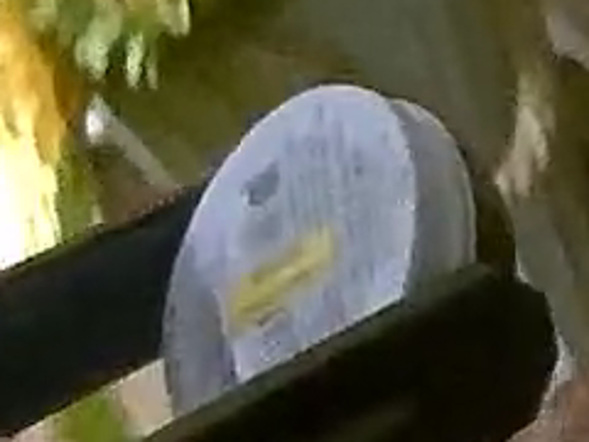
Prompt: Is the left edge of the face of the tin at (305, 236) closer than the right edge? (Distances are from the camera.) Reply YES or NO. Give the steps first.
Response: Normal (right, down, forward): x=-0.73, y=-0.32, z=-0.60
Result: NO

